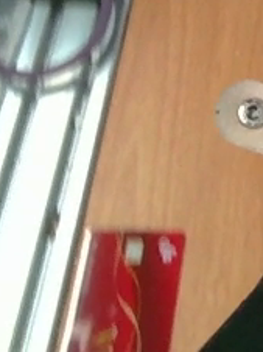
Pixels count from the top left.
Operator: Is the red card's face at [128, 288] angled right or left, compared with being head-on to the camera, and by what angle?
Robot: 12 deg left
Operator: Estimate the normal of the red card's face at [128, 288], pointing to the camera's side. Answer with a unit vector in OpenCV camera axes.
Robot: [-0.21, -0.24, -0.95]
